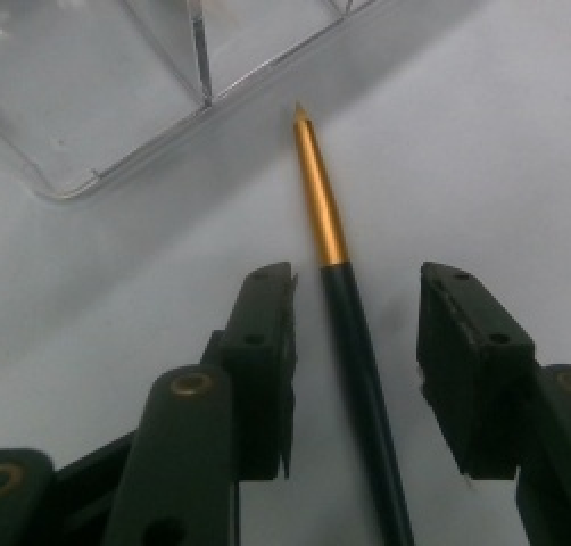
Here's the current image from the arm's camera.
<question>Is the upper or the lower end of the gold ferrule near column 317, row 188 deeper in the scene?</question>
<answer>the upper end</answer>
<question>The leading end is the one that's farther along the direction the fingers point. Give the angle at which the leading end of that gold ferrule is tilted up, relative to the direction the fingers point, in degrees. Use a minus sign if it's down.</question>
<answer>65</answer>
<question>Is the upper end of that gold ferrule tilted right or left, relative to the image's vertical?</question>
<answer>left</answer>
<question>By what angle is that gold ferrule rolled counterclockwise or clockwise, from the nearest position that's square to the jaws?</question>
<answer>15 degrees counterclockwise</answer>
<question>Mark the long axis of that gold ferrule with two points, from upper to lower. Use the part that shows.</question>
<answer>column 297, row 108 and column 336, row 264</answer>
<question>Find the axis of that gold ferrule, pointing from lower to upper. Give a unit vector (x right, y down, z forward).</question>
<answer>(-0.23, -0.96, 0.13)</answer>
